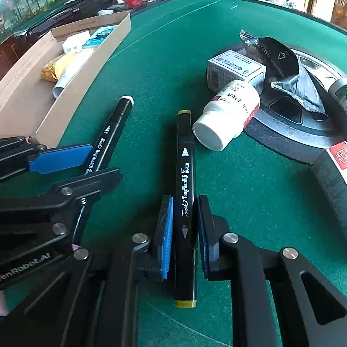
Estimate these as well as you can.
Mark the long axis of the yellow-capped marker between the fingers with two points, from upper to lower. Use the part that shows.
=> (185, 110) and (185, 308)
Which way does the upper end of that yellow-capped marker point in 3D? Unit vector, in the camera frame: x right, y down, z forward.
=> x=0.03, y=-0.91, z=0.42
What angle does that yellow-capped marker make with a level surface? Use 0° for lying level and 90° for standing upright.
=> 2 deg
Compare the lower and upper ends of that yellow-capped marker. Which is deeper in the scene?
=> the upper end
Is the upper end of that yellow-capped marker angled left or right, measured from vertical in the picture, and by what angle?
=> 0 deg
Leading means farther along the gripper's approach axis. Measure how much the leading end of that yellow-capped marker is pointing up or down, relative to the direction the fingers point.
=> up by 43 deg
